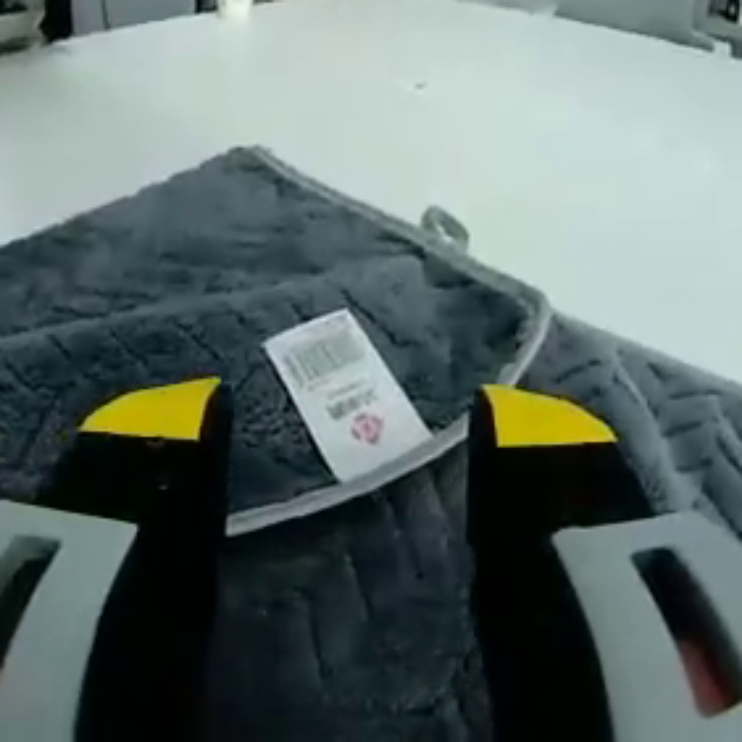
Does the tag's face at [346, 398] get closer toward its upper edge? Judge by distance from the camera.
No
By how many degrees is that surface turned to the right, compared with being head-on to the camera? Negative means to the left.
2
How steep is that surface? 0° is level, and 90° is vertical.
4°
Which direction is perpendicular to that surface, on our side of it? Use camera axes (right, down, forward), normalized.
x=0.06, y=-0.65, z=-0.76
